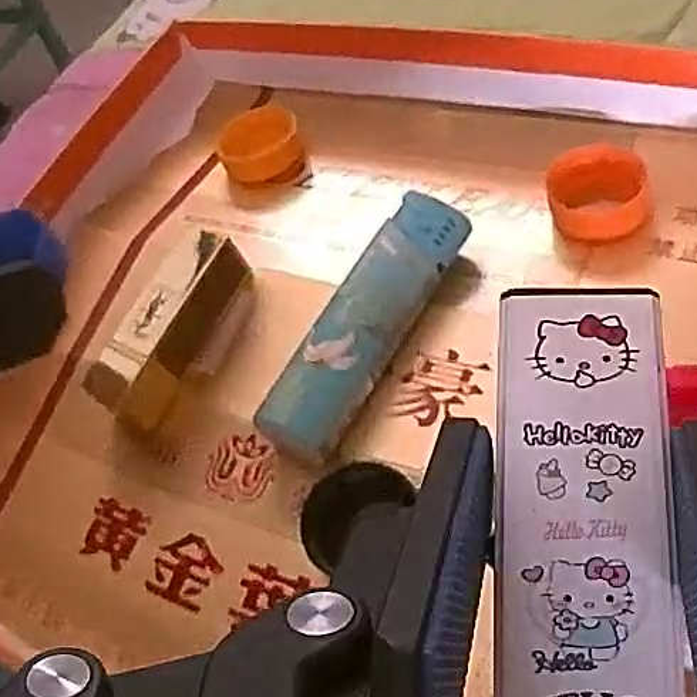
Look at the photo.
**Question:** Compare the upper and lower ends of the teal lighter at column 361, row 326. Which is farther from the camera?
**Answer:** The upper end

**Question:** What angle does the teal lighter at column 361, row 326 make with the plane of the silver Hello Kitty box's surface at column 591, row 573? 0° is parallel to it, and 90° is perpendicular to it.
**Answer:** 4 deg

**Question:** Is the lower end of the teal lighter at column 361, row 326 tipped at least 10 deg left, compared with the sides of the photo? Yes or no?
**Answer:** Yes

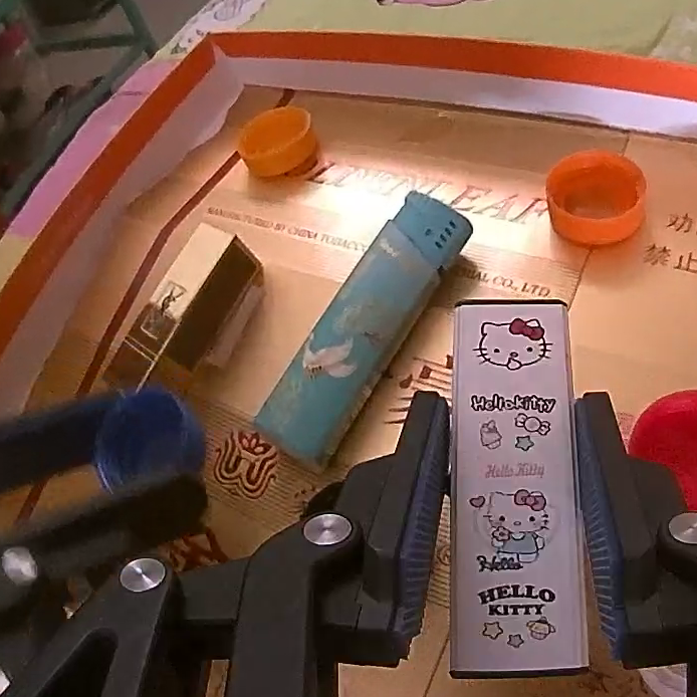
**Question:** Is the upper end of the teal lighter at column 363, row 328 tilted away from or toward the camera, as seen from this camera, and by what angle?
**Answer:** 13 deg away from the camera

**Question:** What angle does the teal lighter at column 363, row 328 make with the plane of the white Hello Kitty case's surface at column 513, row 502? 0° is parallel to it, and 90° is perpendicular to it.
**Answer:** 2 deg

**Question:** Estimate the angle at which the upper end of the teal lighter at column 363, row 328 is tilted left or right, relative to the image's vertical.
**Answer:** 33 deg right

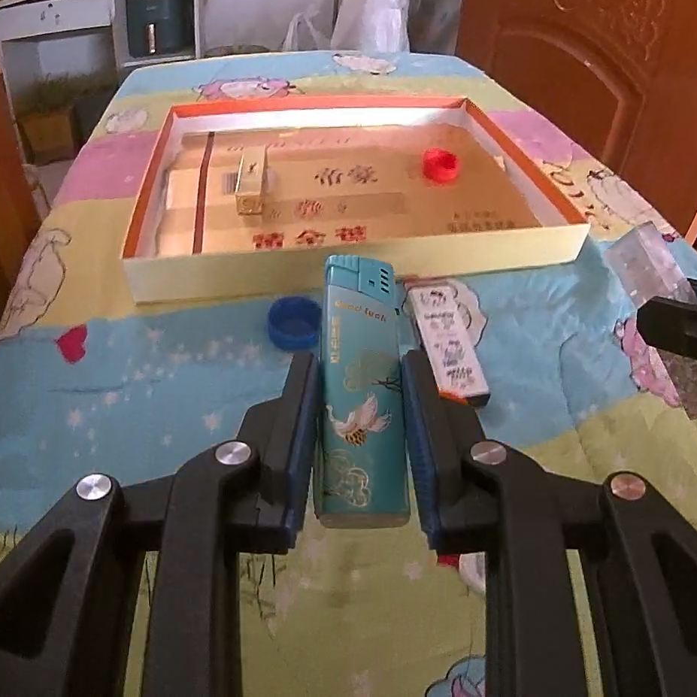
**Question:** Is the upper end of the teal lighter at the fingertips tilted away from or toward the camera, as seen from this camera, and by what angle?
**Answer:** 21 deg away from the camera

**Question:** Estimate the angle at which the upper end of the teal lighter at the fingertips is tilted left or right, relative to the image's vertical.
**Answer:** 2 deg left

